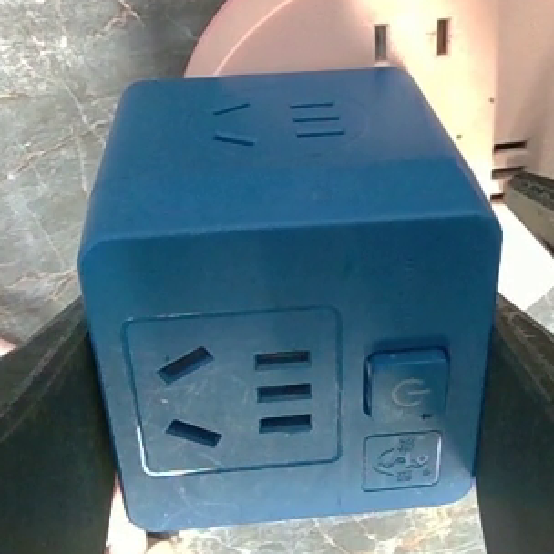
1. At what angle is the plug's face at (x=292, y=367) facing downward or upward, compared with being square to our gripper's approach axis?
22° up
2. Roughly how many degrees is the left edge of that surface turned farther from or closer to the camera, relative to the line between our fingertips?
5° closer
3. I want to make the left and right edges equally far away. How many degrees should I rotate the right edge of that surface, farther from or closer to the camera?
Turn it 6° closer to the camera
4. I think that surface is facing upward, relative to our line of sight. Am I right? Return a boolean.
False
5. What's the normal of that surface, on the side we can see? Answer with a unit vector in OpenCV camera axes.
x=0.06, y=0.56, z=-0.83
